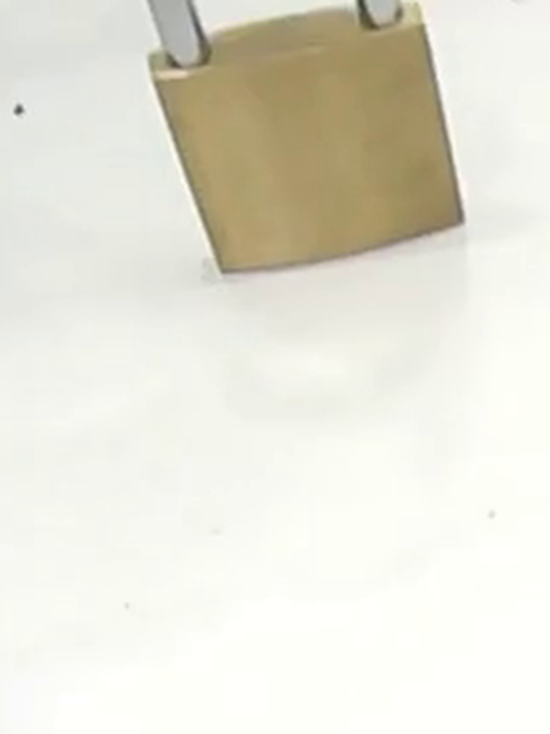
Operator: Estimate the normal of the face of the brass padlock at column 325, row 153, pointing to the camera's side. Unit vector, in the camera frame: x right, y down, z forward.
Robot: x=0.02, y=0.46, z=-0.89
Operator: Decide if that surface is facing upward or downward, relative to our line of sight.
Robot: Downward
